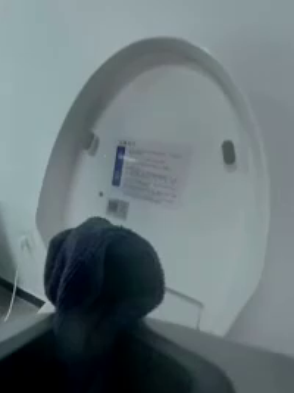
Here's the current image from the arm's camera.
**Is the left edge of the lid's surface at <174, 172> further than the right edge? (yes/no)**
yes

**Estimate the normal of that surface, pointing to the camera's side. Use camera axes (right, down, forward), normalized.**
x=-0.34, y=0.21, z=-0.92

